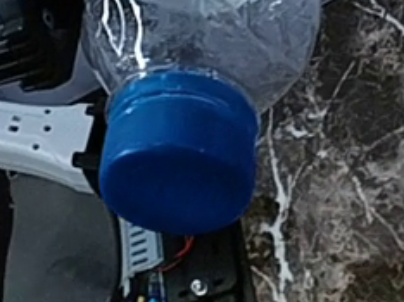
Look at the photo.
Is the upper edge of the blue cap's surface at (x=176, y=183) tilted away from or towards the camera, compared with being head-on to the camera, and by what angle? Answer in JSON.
{"direction": "towards", "degrees": 49}

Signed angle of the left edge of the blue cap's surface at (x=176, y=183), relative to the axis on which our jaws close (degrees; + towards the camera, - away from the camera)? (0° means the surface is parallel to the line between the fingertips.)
-3

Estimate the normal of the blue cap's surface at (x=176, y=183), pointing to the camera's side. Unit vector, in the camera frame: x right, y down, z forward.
(-0.07, 0.71, -0.70)

